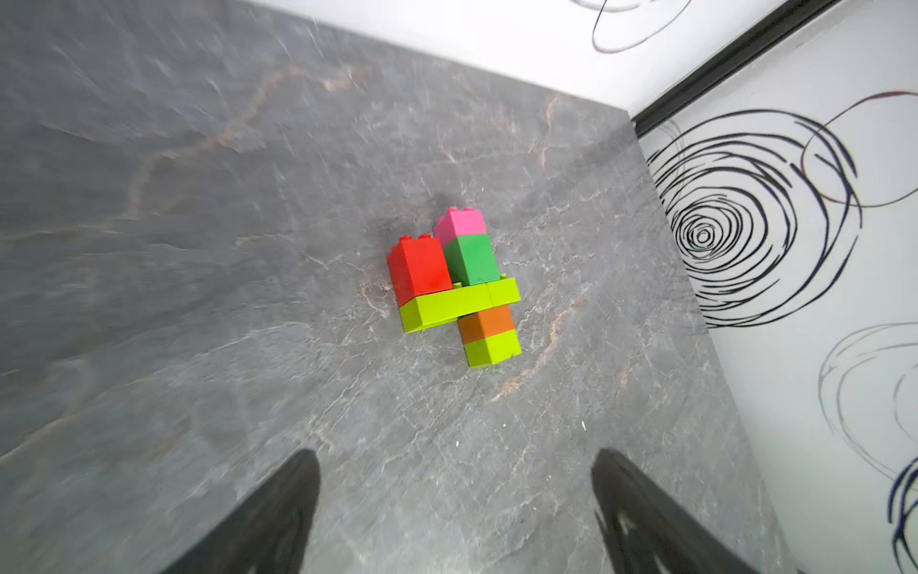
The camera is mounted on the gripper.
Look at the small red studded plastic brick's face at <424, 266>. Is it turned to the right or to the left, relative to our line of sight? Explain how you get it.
Normal (right, down, forward): (0.49, -0.27, -0.82)
Result: To the right
